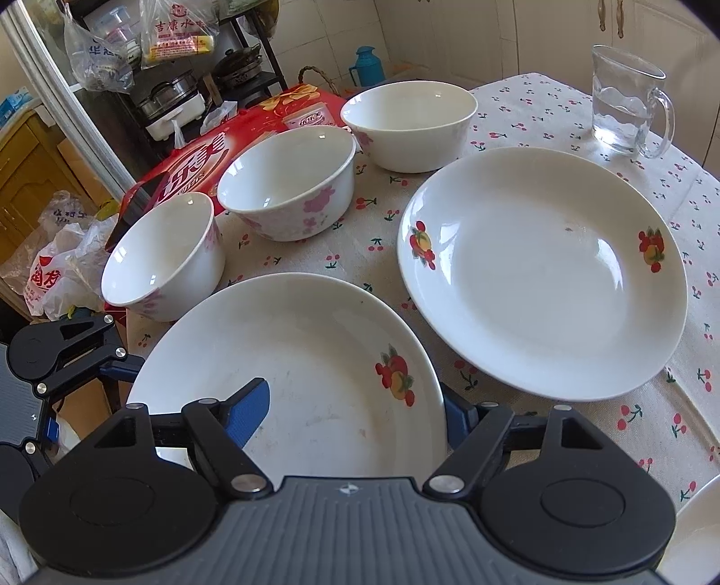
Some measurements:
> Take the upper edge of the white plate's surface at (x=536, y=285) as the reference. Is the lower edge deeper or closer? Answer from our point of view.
closer
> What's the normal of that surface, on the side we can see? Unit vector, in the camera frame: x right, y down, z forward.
(-0.23, -0.56, -0.79)
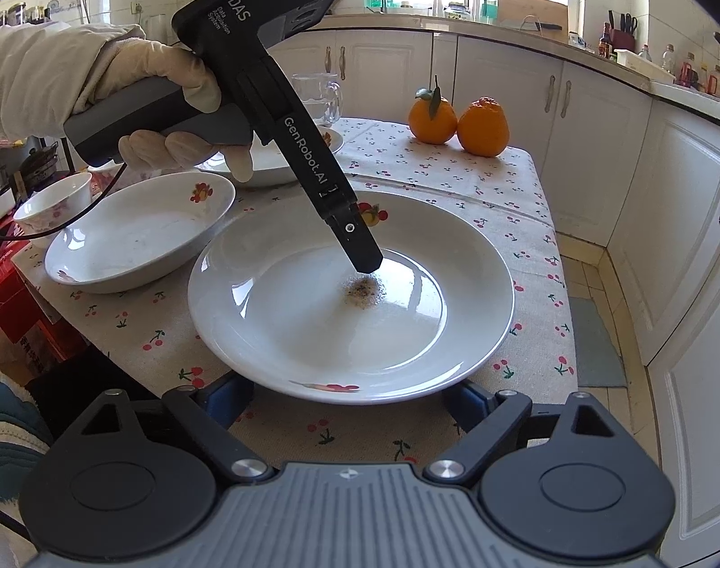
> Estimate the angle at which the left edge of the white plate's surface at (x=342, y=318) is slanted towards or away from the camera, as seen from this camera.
0 degrees
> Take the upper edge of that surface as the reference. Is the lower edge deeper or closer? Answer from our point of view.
closer
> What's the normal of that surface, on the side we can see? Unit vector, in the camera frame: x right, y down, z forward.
(0.04, -0.73, -0.68)
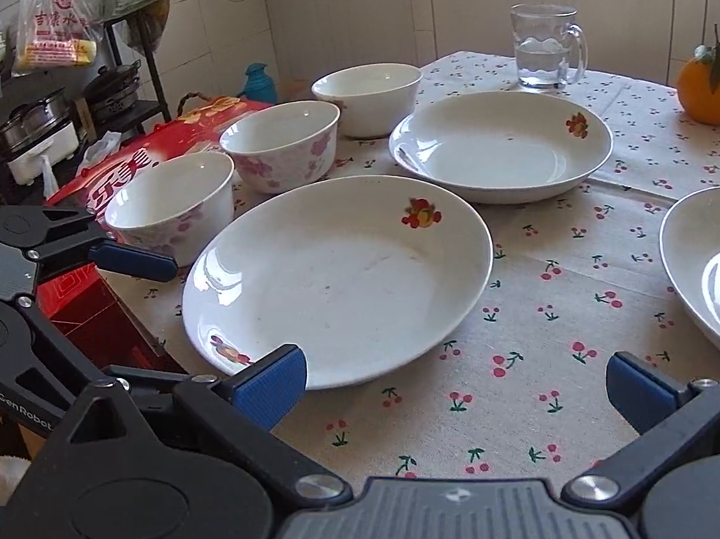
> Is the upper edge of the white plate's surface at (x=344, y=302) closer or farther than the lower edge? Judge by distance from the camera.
farther
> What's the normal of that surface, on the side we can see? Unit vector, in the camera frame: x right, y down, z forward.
(-0.19, -0.74, -0.65)
